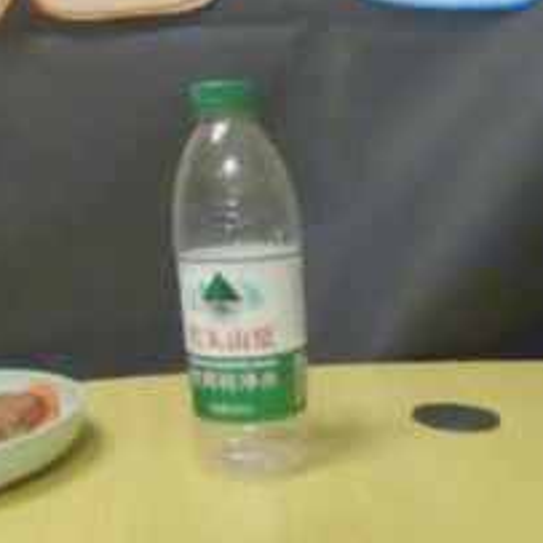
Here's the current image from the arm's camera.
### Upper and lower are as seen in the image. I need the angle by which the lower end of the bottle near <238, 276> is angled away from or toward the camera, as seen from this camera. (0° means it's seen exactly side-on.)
toward the camera by 1°

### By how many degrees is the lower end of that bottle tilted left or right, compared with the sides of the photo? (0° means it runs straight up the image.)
right by 5°

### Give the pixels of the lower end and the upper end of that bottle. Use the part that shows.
<254, 475> and <218, 80>

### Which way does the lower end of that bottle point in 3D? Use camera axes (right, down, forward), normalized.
(0.06, 1.00, -0.03)

